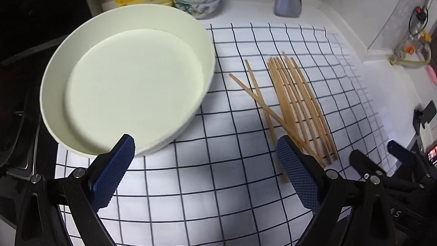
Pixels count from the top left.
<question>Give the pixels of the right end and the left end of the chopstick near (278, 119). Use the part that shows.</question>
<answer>(323, 166) and (229, 73)</answer>
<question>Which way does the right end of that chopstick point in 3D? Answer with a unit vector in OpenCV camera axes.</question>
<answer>x=0.67, y=0.72, z=-0.18</answer>
